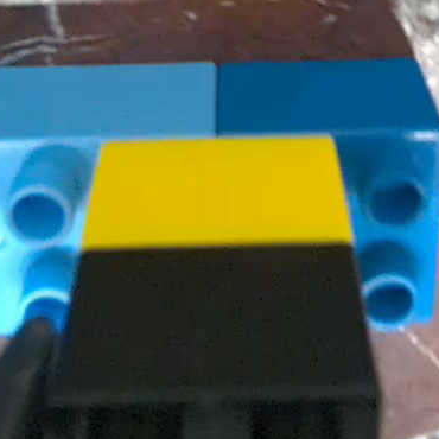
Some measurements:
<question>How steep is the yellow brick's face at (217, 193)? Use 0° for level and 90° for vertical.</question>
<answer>81 degrees</answer>
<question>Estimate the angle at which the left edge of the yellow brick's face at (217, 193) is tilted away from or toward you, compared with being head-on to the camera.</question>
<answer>away from me by 2 degrees</answer>
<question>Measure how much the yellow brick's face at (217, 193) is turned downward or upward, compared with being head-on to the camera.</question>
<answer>upward by 43 degrees</answer>
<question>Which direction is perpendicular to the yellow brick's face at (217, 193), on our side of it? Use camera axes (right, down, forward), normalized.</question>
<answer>(-0.02, -0.66, -0.75)</answer>
